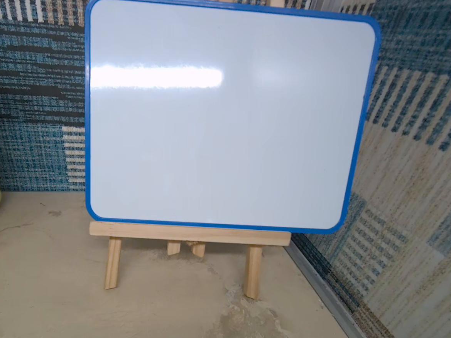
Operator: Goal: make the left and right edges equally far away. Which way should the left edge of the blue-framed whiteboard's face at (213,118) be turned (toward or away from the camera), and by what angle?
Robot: turn it away from the camera by 13°
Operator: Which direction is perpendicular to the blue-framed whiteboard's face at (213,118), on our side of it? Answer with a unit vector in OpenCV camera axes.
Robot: x=0.27, y=0.02, z=-0.96
